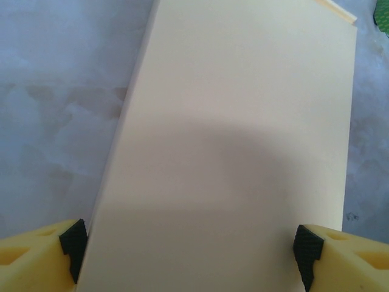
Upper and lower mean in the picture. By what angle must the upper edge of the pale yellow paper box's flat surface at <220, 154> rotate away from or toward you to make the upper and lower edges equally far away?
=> turn it toward me by 7 deg
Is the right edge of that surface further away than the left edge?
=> yes
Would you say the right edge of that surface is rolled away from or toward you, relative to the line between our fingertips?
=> away
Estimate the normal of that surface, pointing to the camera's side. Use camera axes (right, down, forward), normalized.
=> x=0.31, y=-0.14, z=-0.94
